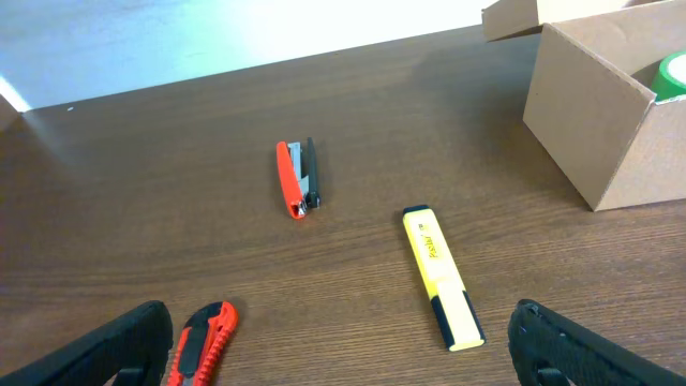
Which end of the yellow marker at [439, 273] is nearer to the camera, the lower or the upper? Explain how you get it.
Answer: Ends: lower [468, 349]; upper [413, 206]
Axis, upper to lower (right, down, forward): x=0.13, y=0.67, z=-0.73
Result: the lower end
